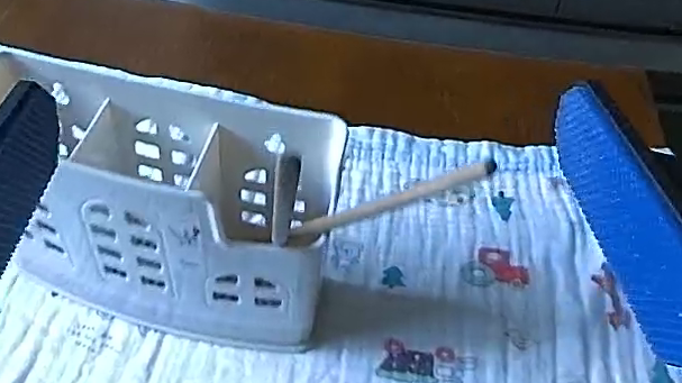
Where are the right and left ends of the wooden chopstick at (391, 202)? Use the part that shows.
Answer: (495, 162) and (286, 236)
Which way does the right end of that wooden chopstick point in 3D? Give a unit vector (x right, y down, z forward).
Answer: [0.55, -0.22, -0.81]
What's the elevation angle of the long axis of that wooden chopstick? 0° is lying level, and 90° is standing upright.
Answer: 53 deg
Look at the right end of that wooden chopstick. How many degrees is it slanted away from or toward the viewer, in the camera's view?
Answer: toward the viewer by 52 deg
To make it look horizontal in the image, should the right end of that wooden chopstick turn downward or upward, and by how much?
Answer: turn it downward by 19 deg
